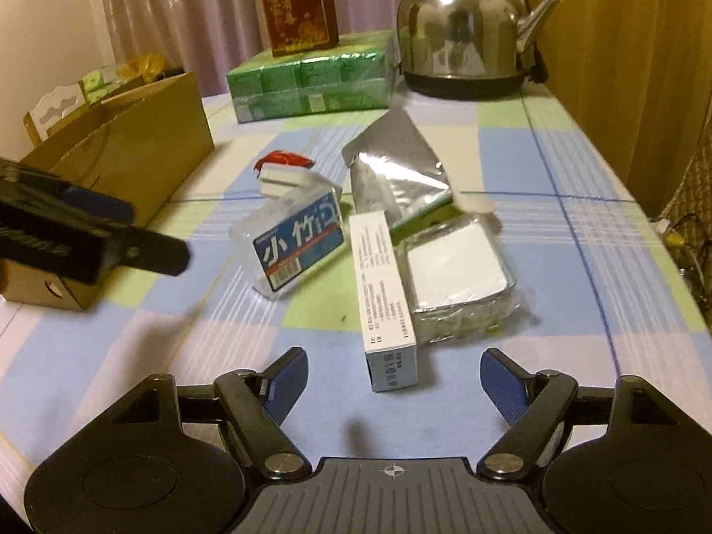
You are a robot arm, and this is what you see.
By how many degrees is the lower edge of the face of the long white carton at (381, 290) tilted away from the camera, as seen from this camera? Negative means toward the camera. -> -45
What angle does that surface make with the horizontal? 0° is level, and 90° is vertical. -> 2 degrees
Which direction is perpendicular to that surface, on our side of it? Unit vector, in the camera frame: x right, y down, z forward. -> [-0.15, -0.75, -0.64]
